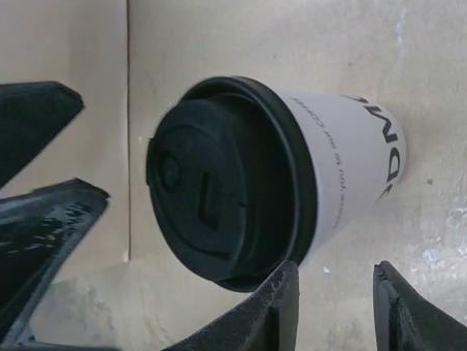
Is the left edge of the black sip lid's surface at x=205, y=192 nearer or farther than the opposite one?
Farther.
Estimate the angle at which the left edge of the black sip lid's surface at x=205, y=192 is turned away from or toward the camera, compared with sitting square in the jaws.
39° away.
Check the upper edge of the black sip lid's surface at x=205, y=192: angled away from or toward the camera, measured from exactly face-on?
Toward.
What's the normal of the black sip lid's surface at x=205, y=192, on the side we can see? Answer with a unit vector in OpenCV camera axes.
x=-0.78, y=0.12, z=-0.61
